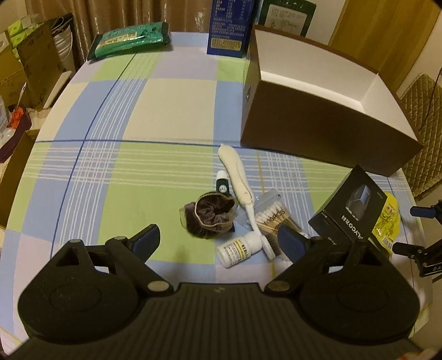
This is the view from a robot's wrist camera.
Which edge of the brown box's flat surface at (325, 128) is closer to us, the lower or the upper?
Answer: The upper edge
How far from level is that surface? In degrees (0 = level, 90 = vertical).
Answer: 90 degrees
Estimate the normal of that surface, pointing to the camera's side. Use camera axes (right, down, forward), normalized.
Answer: (-0.11, 0.86, -0.49)
